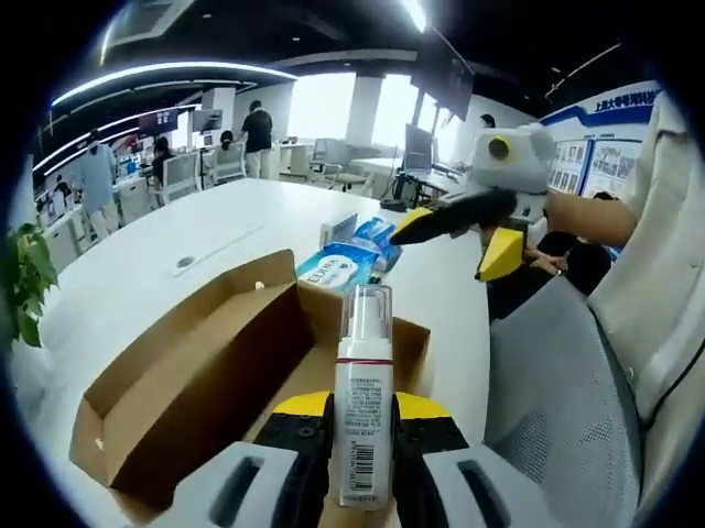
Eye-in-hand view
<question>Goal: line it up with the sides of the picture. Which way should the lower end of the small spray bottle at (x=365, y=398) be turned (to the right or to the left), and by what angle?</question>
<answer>turn it right by 1°</answer>
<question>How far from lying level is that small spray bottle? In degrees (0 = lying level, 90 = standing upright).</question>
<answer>29°</answer>
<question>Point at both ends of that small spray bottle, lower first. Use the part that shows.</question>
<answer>(x=363, y=508) and (x=366, y=285)</answer>
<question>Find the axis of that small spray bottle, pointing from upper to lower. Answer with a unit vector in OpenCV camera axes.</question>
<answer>[-0.04, 0.87, -0.49]</answer>
